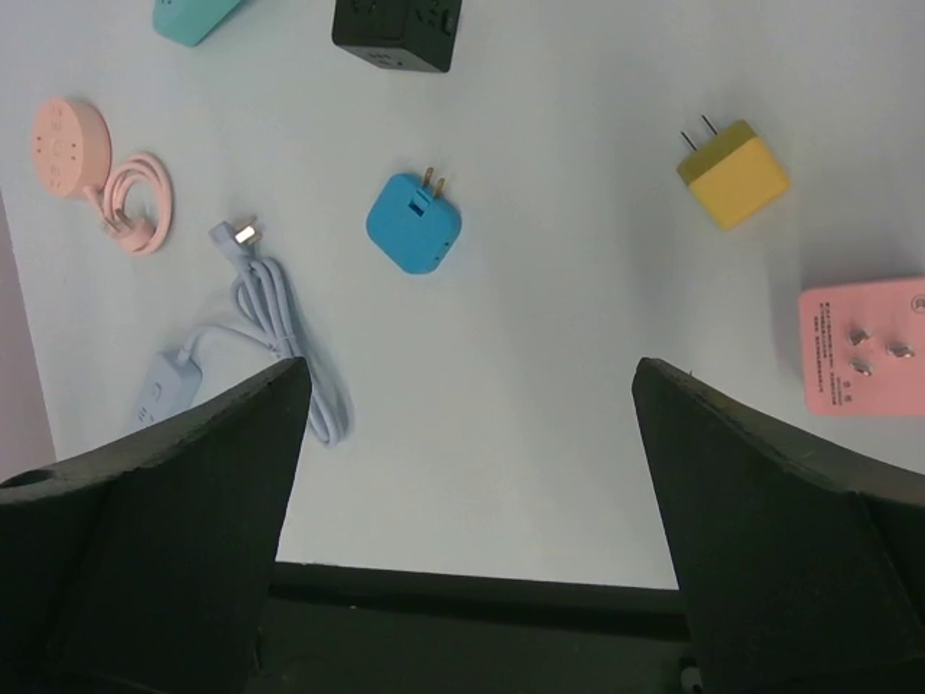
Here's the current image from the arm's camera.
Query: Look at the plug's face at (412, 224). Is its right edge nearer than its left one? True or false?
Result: true
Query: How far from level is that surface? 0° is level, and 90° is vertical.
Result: 3°
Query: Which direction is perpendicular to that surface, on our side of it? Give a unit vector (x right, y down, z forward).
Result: [-0.46, 0.03, -0.89]
